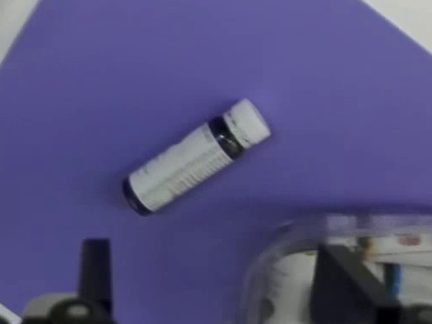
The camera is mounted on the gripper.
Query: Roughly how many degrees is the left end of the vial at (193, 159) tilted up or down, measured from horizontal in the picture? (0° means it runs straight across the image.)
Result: 35 deg down
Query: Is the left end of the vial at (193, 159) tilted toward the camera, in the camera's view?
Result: no
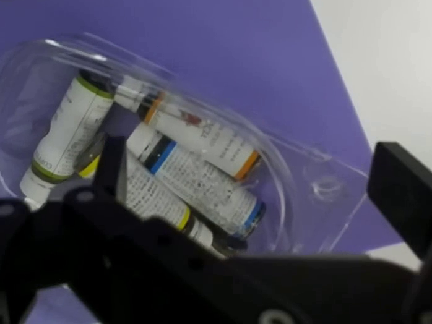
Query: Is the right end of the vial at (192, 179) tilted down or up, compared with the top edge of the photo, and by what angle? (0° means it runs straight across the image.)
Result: 37 deg down
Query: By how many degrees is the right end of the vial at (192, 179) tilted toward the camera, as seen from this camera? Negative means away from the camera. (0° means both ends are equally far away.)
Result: -5
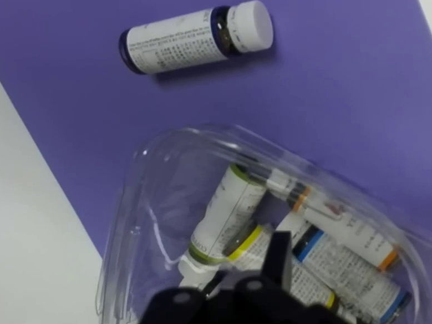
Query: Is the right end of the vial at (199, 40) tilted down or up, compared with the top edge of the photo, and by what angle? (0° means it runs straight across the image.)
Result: 10 deg up
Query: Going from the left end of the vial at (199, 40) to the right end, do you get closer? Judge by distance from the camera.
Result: yes
